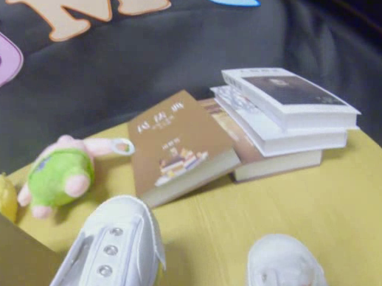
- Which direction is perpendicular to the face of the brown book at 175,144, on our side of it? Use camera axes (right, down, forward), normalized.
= (-0.46, -0.67, -0.58)
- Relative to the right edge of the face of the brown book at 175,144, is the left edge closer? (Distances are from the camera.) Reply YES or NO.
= NO
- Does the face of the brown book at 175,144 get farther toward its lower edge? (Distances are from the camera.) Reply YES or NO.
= NO
